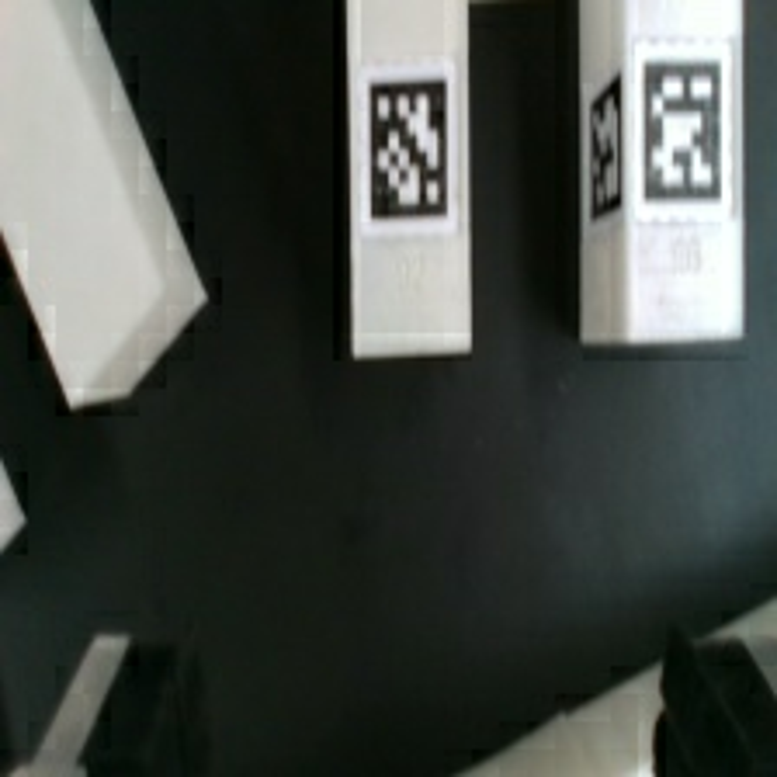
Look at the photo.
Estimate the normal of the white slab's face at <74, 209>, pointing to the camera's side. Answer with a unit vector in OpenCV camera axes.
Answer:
x=-0.02, y=0.00, z=-1.00
